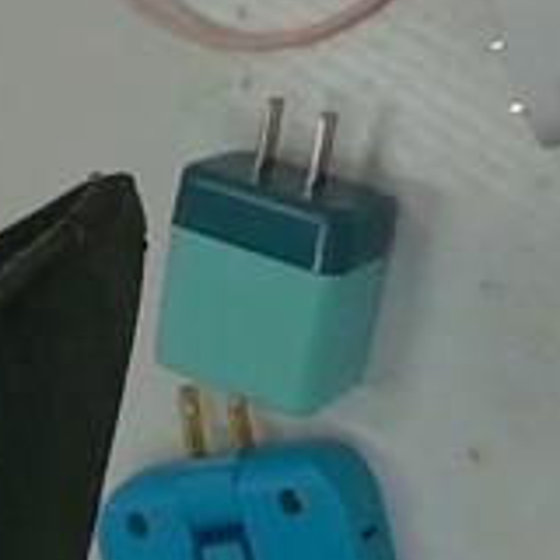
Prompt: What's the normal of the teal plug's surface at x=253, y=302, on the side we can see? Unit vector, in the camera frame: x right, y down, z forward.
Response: (-0.46, 0.25, -0.85)

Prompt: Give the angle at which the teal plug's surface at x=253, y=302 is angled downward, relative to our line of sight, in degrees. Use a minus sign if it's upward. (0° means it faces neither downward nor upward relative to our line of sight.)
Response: 17

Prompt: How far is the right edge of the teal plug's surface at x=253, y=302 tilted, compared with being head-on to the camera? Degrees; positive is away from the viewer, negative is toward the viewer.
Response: -29

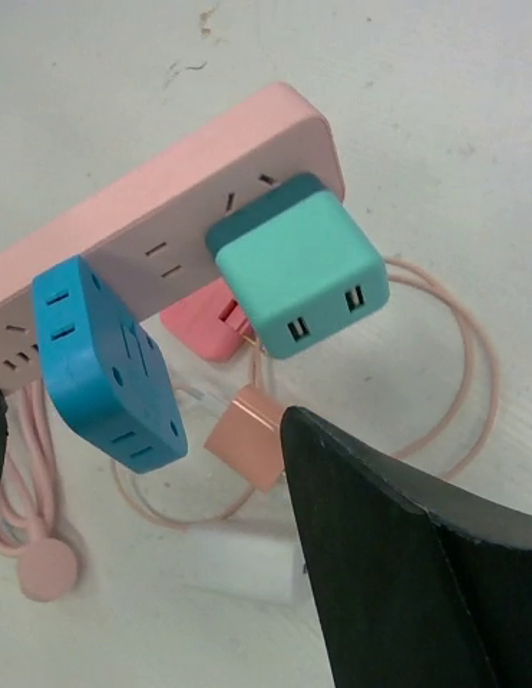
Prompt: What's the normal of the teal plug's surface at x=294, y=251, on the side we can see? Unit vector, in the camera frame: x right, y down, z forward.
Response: (-0.27, -0.45, -0.85)

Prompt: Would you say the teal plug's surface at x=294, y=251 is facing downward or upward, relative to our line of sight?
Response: Up

